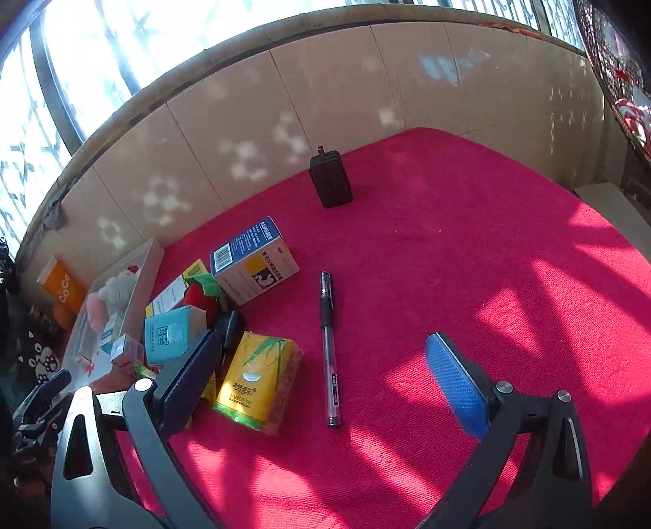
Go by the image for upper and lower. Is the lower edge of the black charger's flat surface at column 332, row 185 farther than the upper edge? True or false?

true

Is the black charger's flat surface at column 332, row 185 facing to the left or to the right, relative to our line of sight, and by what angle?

to the right by 2 degrees

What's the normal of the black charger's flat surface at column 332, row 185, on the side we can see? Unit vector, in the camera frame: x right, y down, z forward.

[0.01, 0.69, -0.72]

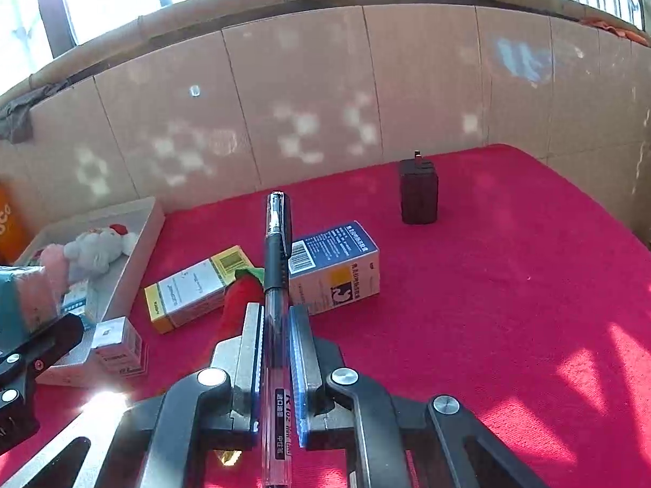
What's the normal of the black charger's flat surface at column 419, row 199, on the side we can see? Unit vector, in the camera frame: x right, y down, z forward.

[-0.12, 0.60, -0.79]

